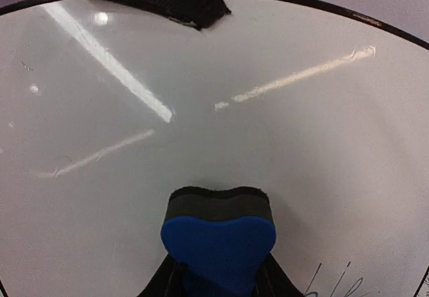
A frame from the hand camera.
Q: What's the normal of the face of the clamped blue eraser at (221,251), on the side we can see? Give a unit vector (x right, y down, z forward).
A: x=-0.02, y=0.32, z=-0.95
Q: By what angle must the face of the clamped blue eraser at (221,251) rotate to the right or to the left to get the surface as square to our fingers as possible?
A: Turn it right by 1 degree
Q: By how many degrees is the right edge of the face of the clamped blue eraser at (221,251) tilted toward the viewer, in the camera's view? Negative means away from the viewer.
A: 0
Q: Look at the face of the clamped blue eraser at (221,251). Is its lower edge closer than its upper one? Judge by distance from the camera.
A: No
